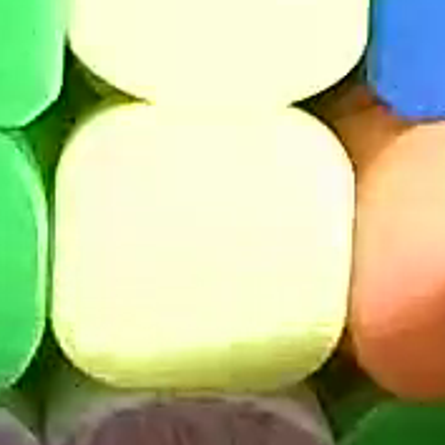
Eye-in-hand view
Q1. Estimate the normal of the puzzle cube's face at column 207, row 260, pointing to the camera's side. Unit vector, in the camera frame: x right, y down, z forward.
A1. x=0.10, y=0.26, z=-0.96

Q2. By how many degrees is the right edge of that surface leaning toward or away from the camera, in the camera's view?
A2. Away by 5°

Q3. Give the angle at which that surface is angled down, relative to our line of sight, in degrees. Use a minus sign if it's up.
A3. 17

